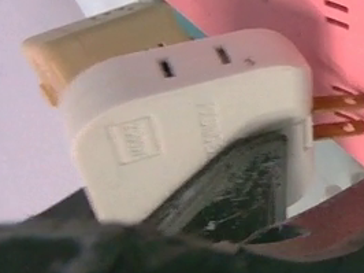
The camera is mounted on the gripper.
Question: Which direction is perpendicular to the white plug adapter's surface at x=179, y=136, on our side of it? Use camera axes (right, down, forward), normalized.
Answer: [0.21, 0.67, -0.72]

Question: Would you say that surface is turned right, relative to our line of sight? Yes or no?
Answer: yes

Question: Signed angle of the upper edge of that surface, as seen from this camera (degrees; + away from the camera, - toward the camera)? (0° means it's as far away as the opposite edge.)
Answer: -43

